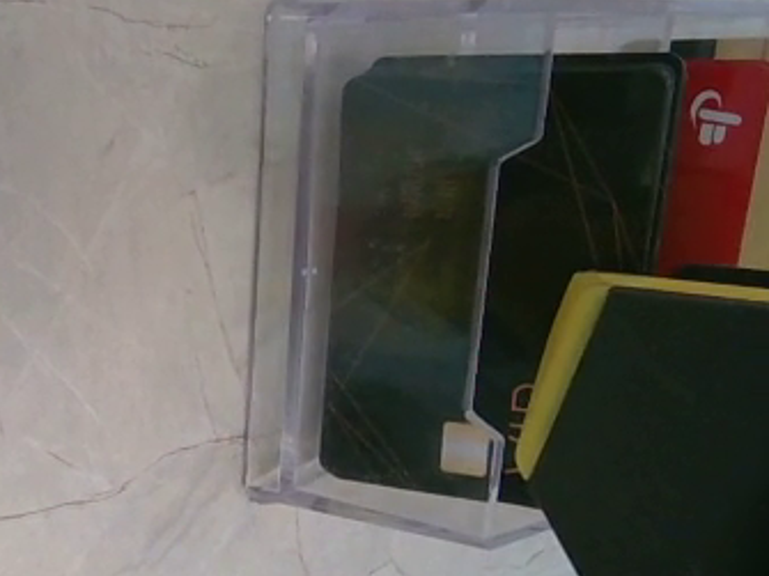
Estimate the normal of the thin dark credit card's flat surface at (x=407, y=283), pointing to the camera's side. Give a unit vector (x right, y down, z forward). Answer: x=-0.41, y=0.05, z=-0.91
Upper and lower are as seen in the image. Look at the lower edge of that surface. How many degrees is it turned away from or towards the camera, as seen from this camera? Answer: Away from the camera by 3°.
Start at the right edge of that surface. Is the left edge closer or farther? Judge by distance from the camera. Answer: Farther.
